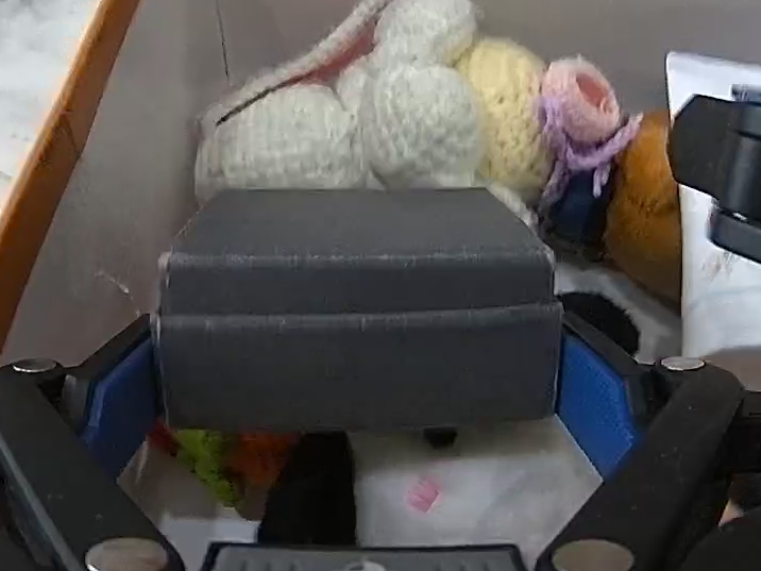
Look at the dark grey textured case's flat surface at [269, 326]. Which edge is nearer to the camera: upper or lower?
Upper
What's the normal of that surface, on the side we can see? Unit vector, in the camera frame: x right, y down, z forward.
(-0.02, 0.20, -0.98)
